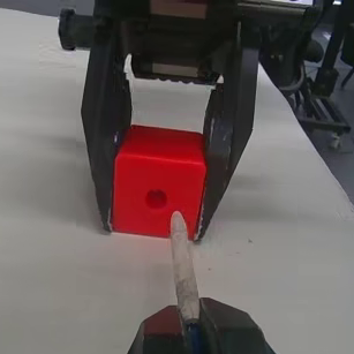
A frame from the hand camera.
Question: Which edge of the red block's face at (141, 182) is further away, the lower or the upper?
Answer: Lower.

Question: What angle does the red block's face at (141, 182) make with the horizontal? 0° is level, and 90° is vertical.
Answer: 87°.

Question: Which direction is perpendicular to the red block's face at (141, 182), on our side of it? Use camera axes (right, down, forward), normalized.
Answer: (-0.04, 0.38, -0.93)

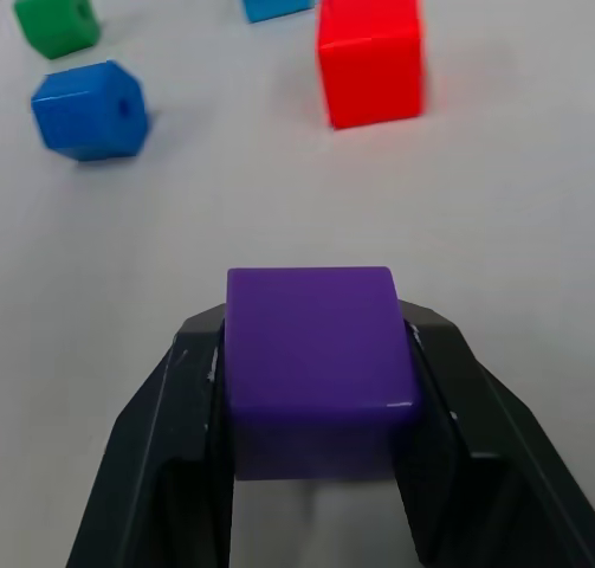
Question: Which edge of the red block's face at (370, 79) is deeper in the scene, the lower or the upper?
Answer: Lower.

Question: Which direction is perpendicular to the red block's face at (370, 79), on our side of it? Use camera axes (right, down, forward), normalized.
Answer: (-0.06, 0.80, -0.60)

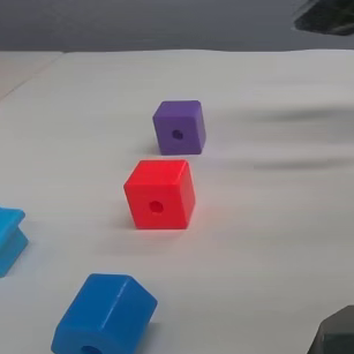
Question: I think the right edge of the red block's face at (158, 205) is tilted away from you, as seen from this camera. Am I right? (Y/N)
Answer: N

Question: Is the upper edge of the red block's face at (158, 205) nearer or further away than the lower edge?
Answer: Nearer.

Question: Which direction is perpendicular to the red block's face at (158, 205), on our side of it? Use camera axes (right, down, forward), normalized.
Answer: (-0.23, 0.48, -0.85)

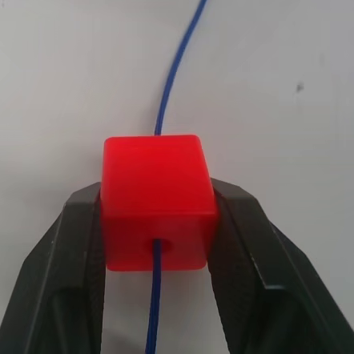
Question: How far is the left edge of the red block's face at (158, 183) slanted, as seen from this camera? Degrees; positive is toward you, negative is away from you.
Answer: 0

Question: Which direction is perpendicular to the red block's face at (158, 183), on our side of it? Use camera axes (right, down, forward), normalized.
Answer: (0.04, -0.64, -0.76)

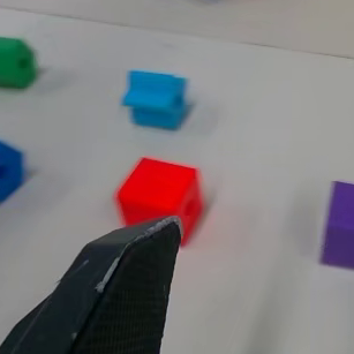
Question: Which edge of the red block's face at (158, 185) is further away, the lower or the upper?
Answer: Upper.

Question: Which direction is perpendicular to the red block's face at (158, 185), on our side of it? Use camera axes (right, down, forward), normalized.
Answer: (-0.11, -0.69, -0.72)

